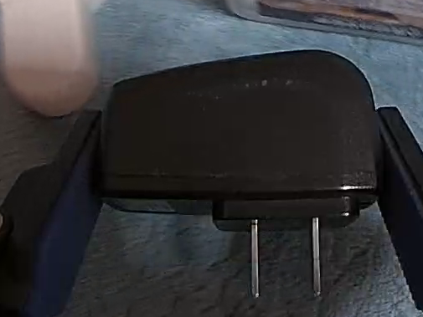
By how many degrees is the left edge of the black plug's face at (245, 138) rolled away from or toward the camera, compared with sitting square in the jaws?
1° away from the camera
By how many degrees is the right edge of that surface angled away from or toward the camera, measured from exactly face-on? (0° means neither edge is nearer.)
1° toward the camera
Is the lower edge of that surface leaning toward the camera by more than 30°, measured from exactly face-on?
No
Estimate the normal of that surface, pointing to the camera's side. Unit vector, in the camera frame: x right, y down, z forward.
[-0.07, -0.23, -0.97]
